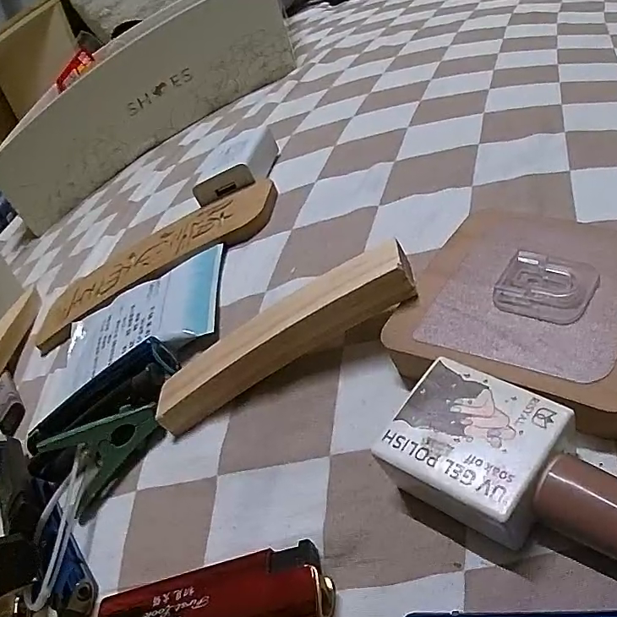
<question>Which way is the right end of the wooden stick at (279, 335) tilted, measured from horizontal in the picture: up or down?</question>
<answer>Up</answer>
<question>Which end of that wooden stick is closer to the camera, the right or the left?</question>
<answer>Right</answer>
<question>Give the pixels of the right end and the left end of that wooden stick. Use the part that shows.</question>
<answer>(409, 263) and (159, 421)</answer>
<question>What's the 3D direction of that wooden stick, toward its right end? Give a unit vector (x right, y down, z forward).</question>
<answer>x=0.83, y=-0.46, z=-0.32</answer>
